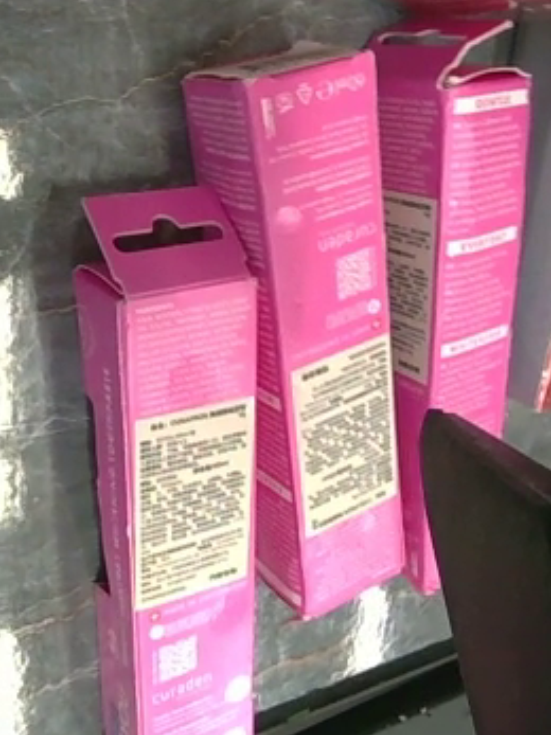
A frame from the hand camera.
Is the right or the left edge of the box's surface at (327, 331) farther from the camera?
right
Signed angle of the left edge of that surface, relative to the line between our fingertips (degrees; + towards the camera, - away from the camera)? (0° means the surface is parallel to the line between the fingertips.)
29
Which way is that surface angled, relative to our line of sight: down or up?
down
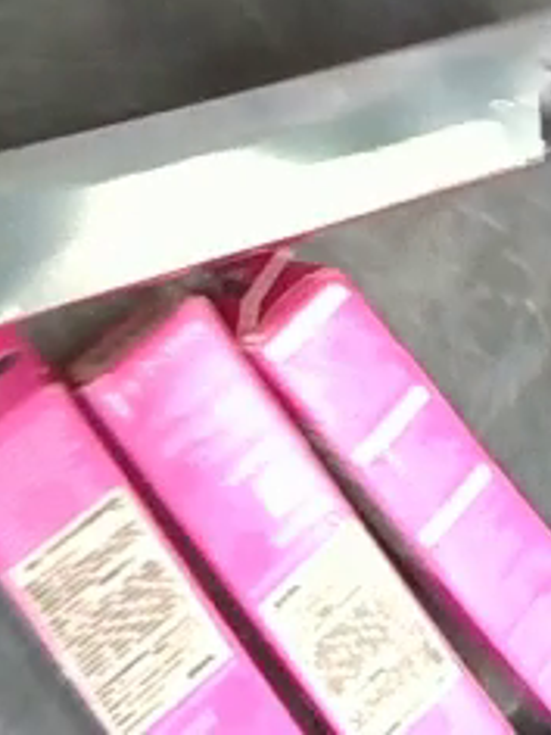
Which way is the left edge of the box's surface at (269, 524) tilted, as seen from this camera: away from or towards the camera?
towards
